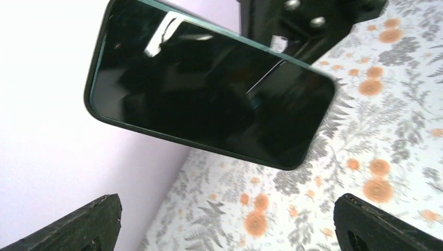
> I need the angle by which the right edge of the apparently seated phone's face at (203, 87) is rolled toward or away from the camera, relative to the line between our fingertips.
12° away
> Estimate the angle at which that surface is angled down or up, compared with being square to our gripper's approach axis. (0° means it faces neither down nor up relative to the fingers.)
8° up
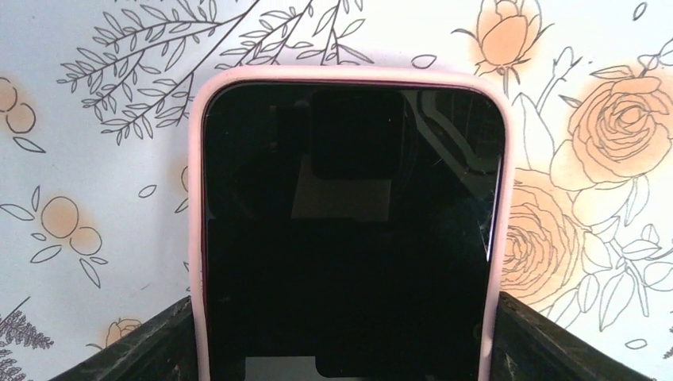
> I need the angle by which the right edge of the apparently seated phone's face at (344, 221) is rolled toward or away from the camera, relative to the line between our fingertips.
1° away
